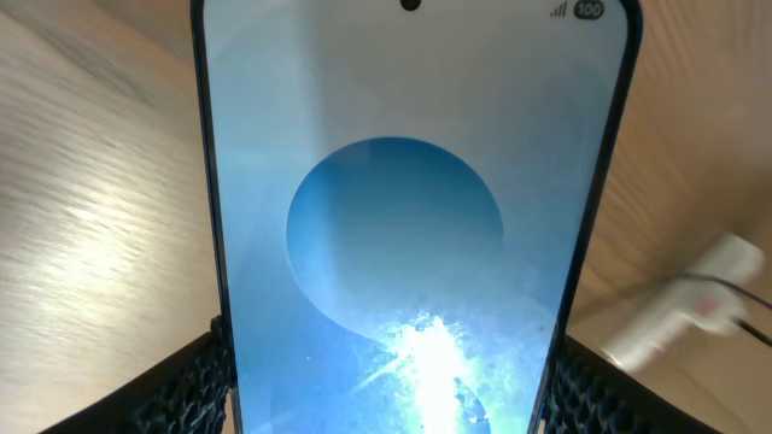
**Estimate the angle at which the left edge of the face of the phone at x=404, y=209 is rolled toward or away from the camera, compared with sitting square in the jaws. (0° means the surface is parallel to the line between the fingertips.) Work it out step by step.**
Normal (right, down, forward): [-0.06, 0.34, -0.94]
Line between the fingertips: [1.00, 0.01, -0.01]
Result: 3° away.

